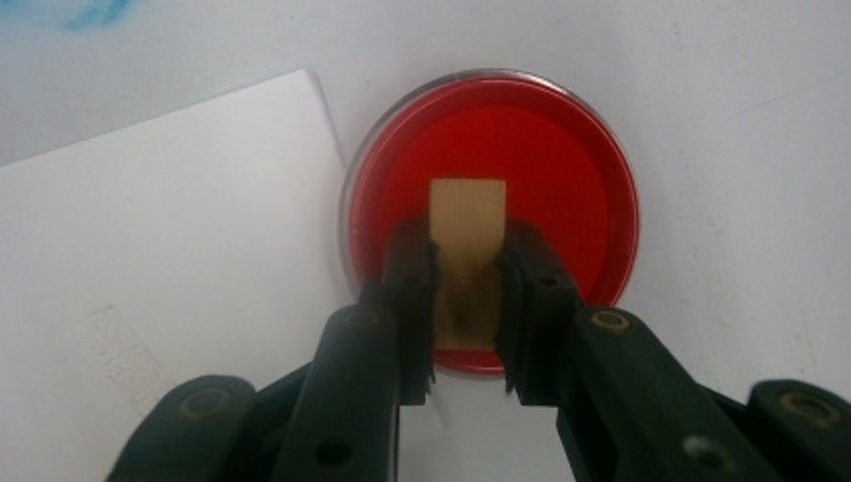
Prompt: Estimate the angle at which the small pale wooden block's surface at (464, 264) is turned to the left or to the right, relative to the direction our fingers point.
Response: To the right by 1°.

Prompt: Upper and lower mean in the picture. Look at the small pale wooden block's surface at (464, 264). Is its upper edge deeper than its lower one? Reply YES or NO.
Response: NO

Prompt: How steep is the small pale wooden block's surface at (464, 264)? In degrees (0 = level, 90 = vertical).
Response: 6°.

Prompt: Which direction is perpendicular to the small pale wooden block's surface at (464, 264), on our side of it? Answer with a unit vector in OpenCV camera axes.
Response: x=0.02, y=0.11, z=-0.99

